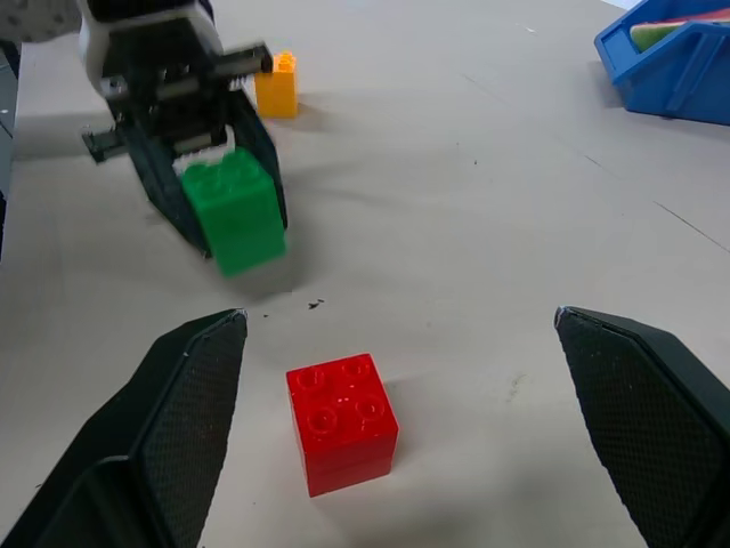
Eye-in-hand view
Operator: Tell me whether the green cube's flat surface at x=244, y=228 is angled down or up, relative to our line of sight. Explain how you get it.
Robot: Normal (right, down, forward): [0.46, 0.59, -0.67]
Result: down
